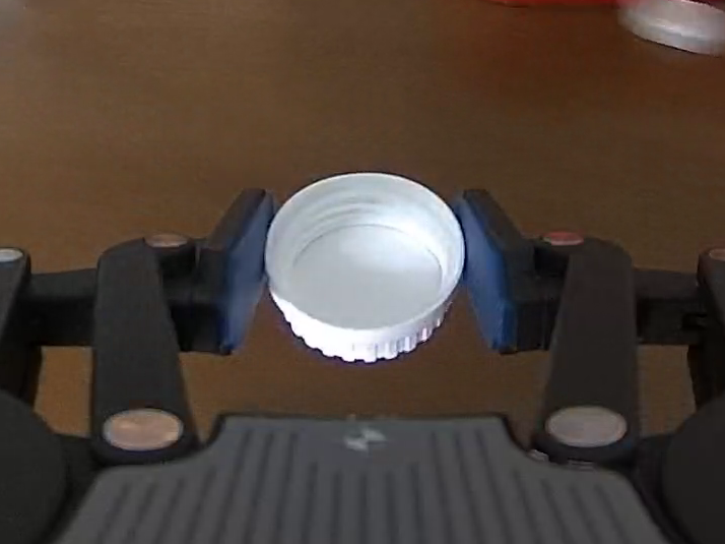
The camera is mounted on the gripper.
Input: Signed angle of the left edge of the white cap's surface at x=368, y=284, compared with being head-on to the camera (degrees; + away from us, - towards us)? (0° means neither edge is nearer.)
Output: 2
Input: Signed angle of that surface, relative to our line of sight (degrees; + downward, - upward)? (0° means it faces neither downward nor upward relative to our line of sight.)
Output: -39
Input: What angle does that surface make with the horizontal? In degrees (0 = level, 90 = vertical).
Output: 5 deg.
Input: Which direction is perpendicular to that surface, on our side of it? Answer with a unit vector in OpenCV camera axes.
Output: [-0.04, -0.64, -0.77]
